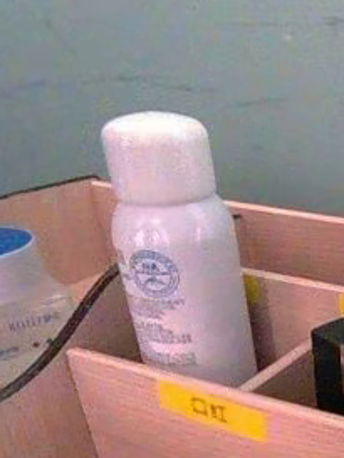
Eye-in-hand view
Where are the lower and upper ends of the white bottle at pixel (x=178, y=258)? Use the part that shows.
(x=208, y=391) and (x=145, y=112)
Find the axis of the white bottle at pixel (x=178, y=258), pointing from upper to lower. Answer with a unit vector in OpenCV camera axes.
(0.16, 0.97, 0.20)
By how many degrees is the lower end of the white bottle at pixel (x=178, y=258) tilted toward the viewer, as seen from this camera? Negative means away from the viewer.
-14
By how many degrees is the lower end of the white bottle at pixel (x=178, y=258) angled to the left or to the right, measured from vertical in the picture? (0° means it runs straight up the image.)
13° right.
